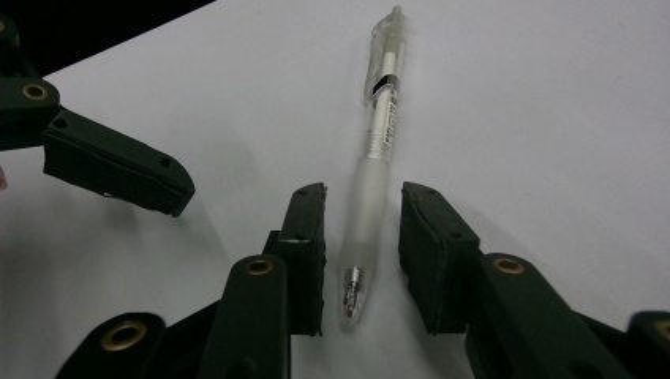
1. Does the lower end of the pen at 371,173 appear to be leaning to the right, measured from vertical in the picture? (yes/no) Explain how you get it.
Ends: lower 347,331; upper 395,6
Result: no
